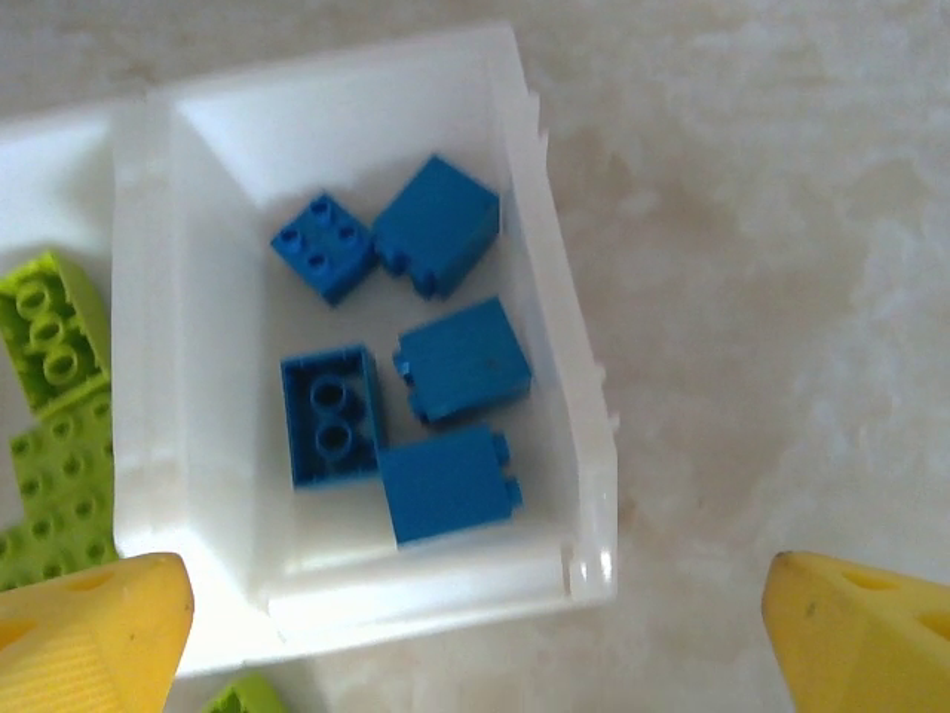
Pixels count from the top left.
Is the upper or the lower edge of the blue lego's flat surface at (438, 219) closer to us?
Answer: lower
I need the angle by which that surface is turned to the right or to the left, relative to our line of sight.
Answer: left by 5 deg
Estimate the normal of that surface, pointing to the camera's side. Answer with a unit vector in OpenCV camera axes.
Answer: (-0.01, -0.21, -0.98)
